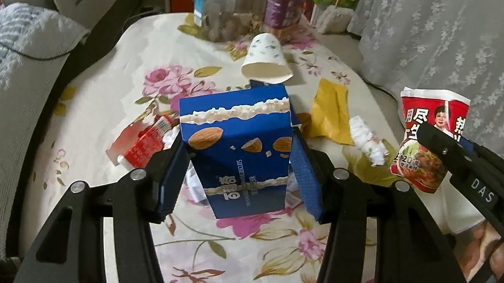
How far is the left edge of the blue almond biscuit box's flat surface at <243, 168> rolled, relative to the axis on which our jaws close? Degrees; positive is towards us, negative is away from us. 5
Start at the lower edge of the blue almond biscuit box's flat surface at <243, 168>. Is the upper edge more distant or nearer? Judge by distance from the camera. nearer
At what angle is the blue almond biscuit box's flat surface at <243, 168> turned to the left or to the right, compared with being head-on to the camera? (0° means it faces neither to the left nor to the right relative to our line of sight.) to the right by 9°
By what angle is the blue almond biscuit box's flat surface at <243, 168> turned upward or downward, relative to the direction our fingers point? downward by 12°
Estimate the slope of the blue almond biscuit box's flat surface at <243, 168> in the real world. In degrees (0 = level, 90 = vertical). 72°
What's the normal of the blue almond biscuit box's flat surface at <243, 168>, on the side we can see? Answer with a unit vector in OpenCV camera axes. [0.13, 0.68, -0.72]
